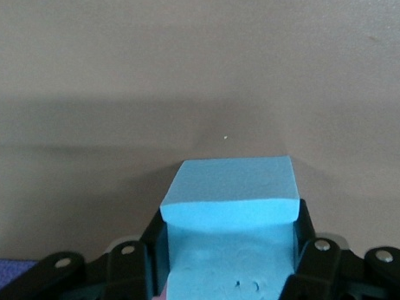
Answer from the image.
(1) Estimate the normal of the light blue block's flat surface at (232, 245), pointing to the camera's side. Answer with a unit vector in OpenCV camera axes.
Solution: [-0.14, 0.19, -0.97]
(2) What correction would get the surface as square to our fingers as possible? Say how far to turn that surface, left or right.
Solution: 0°
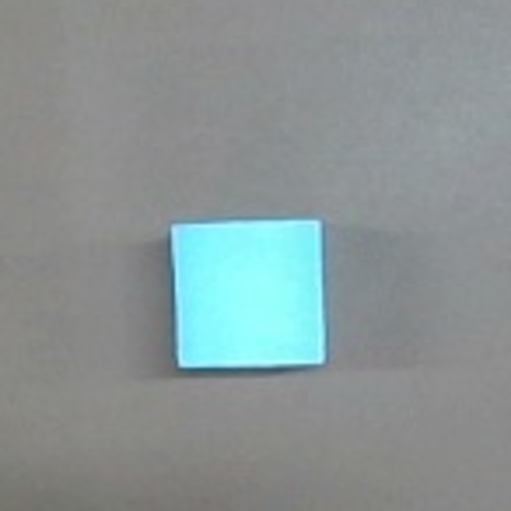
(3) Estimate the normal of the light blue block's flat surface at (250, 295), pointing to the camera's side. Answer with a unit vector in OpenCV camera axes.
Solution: [-0.06, -0.03, -1.00]
